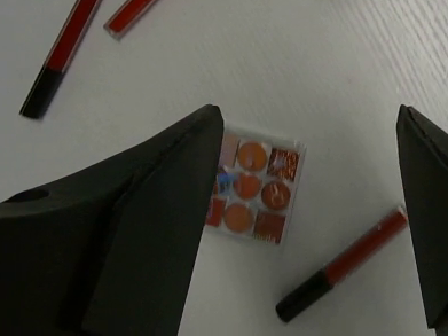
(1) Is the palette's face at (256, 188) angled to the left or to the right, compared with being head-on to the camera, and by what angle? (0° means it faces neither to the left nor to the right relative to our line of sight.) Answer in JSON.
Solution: {"direction": "left", "degrees": 16}
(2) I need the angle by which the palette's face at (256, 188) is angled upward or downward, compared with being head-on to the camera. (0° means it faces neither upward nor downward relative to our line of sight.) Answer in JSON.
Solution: {"direction": "down", "degrees": 10}
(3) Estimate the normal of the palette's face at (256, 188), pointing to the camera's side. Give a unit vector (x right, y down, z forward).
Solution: [-0.34, 0.13, -0.93]
